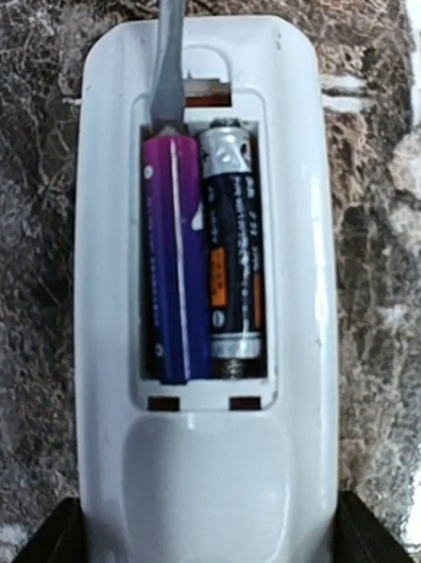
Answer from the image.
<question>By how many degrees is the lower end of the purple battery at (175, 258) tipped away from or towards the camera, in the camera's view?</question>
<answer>6° towards the camera</answer>
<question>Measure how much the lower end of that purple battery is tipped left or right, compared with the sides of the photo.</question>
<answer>3° right</answer>
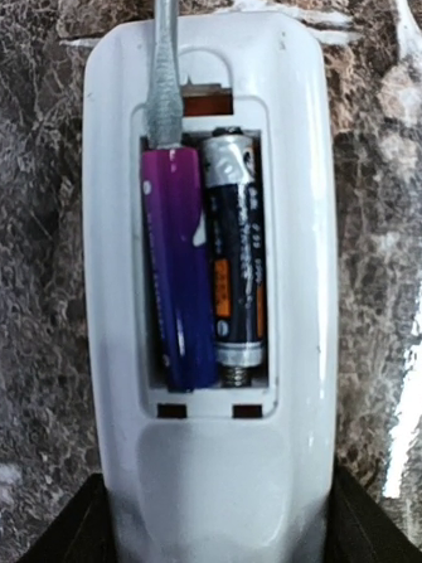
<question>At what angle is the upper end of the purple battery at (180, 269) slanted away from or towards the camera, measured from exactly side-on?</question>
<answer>4° towards the camera</answer>
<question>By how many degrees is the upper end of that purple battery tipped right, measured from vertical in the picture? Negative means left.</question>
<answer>-5</answer>
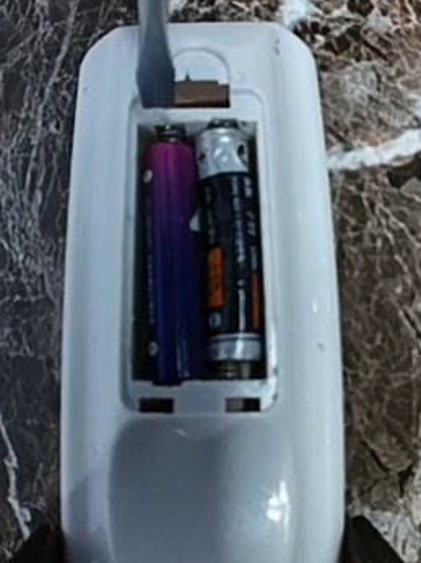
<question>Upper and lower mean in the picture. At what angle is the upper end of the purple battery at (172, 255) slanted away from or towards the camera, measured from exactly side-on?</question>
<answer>17° away from the camera</answer>
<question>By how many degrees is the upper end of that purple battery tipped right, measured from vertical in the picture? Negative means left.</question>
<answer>-1</answer>
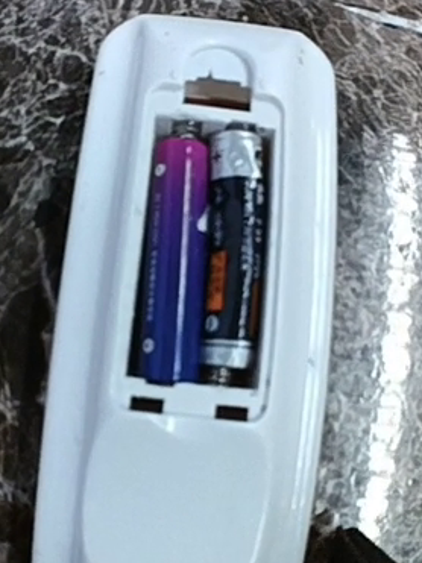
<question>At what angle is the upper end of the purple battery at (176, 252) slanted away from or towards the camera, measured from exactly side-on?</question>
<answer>15° away from the camera</answer>
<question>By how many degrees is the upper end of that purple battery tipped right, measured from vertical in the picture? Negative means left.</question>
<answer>3</answer>
